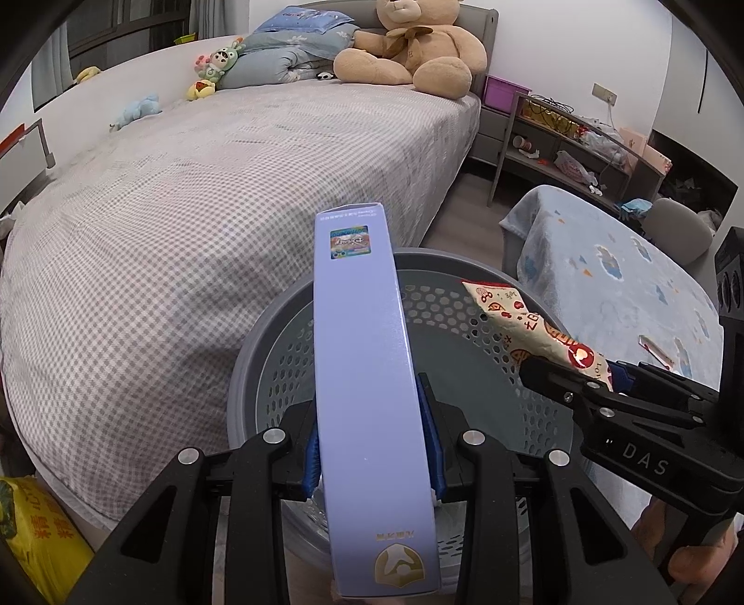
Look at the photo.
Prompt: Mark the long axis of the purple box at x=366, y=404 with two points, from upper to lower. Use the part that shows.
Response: x=348, y=205 and x=390, y=598

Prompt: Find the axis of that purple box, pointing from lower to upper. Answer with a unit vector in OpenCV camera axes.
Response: (-0.11, -0.86, 0.51)

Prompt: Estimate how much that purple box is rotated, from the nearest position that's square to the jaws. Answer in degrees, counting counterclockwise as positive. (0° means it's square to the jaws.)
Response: 9

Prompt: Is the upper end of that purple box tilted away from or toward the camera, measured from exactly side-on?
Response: Away from the camera

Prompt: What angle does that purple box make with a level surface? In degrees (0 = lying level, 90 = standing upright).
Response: 10 deg

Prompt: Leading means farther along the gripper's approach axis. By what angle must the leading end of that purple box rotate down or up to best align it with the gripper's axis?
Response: Turn it down by 47 deg

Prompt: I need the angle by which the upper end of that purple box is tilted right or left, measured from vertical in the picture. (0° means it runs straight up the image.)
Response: Left by 6 deg

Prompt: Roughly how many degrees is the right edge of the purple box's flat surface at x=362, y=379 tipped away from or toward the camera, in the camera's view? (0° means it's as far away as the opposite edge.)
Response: Toward the camera by 6 deg

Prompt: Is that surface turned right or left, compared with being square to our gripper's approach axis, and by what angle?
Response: Left by 6 deg

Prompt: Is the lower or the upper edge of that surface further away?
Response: The upper edge

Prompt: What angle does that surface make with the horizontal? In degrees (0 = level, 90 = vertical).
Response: 14 deg

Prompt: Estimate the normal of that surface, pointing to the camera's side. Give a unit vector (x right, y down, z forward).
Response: (-0.07, -0.49, -0.87)

